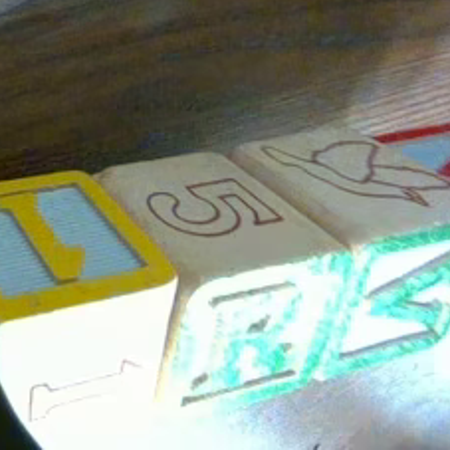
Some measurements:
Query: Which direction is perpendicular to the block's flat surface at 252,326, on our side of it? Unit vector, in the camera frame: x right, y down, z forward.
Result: [0.59, 0.56, -0.58]
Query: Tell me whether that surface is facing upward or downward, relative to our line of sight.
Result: down
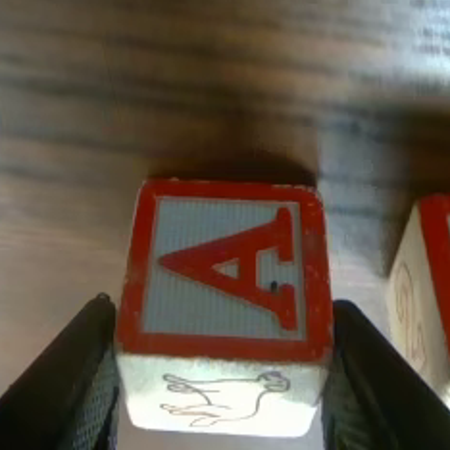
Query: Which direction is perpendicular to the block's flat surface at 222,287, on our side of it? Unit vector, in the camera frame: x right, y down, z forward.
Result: [0.04, -0.55, -0.84]
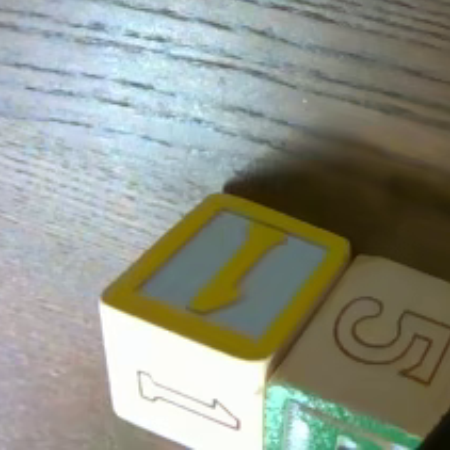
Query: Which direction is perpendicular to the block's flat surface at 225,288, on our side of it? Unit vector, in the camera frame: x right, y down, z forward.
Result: [-0.10, -0.66, -0.75]
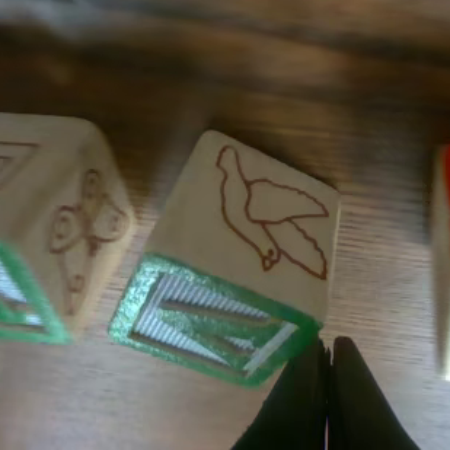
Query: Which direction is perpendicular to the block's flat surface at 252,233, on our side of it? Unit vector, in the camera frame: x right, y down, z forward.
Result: [0.24, -0.46, -0.85]
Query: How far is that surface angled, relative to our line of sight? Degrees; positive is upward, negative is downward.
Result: 28
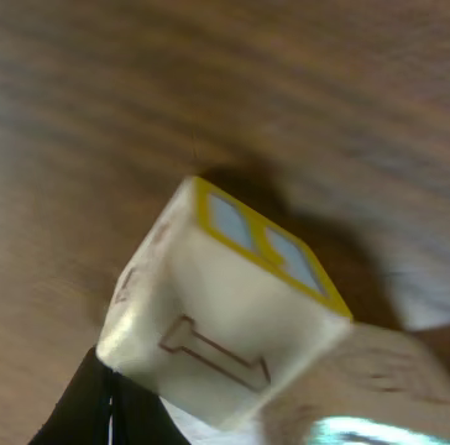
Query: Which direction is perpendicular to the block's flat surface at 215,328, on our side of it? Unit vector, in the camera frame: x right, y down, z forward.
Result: [0.15, 0.27, -0.95]
